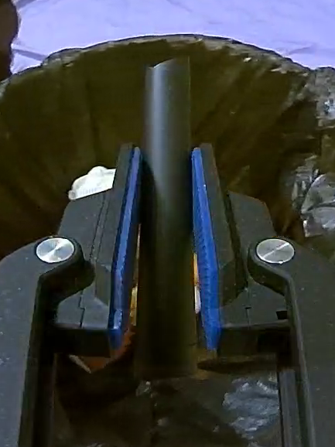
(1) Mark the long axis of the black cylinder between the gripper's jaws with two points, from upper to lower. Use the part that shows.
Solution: [169, 59] and [164, 379]
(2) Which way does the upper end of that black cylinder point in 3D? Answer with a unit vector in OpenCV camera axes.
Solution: x=0.02, y=-0.98, z=0.22
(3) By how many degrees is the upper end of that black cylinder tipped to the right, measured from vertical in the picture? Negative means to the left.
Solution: 1
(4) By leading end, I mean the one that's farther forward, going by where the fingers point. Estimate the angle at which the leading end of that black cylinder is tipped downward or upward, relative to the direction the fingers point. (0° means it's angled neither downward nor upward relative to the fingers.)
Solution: Upward by 41 deg
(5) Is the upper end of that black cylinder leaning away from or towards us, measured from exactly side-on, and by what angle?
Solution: Away from us by 15 deg
